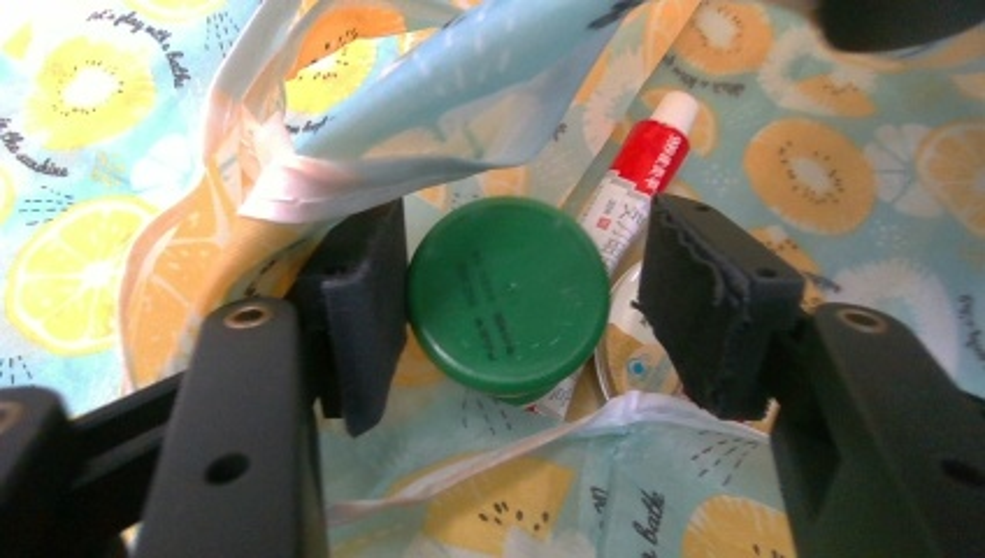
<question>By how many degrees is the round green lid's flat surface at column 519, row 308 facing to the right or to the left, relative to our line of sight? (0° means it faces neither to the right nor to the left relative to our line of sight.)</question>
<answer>5° to the right.</answer>
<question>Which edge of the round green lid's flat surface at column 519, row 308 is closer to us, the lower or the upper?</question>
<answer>The lower edge.</answer>
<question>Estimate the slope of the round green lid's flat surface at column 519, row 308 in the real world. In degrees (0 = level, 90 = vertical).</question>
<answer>3°.</answer>
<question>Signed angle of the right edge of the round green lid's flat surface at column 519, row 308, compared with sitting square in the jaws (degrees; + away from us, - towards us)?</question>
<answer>1</answer>
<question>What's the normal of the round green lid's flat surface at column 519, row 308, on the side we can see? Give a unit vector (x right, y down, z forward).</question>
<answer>[0.03, -0.29, -0.96]</answer>
